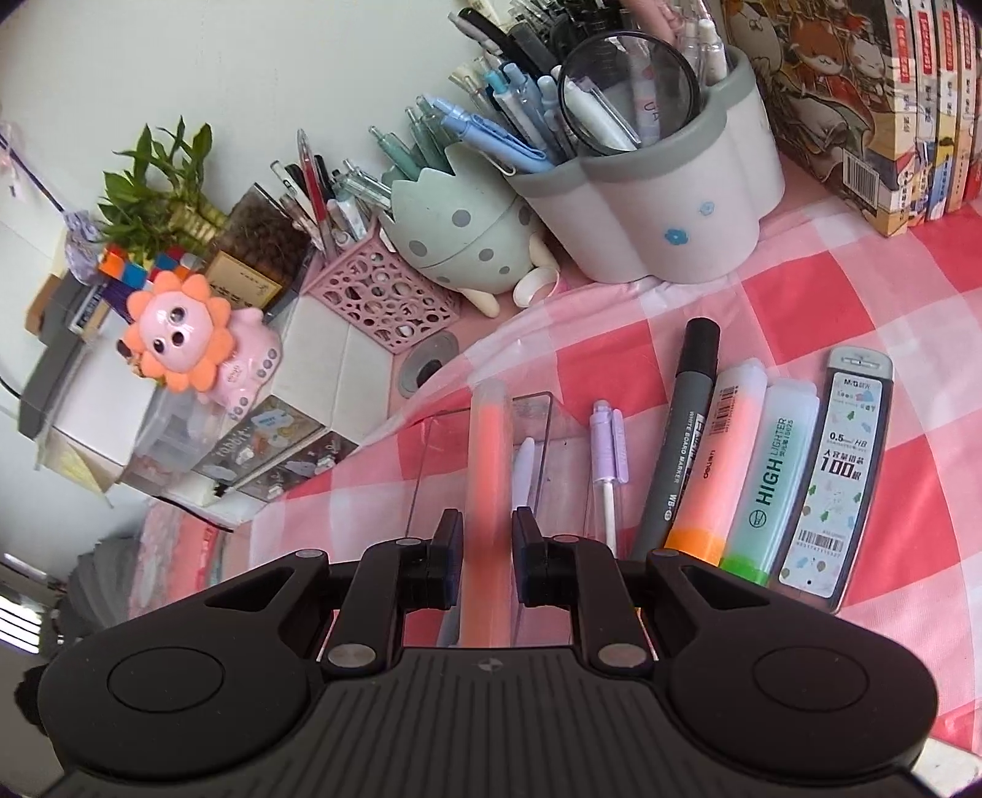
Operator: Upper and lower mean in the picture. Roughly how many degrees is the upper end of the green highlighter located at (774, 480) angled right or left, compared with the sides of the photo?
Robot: Right by 16°
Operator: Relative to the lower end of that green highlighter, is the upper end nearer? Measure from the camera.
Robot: No
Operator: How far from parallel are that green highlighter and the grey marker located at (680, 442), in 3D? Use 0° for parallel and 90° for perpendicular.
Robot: 6°
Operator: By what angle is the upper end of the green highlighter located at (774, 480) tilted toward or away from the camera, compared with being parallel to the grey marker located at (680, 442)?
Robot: Toward the camera by 2°
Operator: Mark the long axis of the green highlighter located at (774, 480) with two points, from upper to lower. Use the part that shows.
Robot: (798, 379) and (740, 578)
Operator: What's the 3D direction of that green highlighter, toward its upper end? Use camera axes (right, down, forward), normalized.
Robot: x=0.43, y=-0.87, z=0.23
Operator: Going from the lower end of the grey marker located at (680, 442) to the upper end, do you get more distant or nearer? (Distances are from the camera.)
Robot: More distant
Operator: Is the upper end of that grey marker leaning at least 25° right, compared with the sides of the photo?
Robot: No
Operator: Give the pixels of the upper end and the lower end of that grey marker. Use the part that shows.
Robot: (706, 318) and (644, 563)
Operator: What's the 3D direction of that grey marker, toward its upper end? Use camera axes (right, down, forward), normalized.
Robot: x=0.37, y=-0.88, z=0.31
